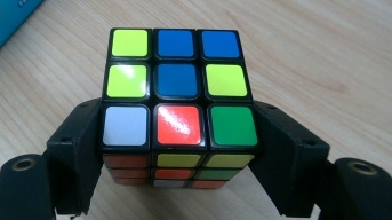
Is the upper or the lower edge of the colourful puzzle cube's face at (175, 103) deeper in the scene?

the upper edge

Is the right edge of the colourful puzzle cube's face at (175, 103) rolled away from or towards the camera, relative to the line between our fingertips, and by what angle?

1 degree towards the camera

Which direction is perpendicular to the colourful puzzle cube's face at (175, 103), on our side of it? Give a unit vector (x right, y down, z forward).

x=0.16, y=-0.40, z=-0.90

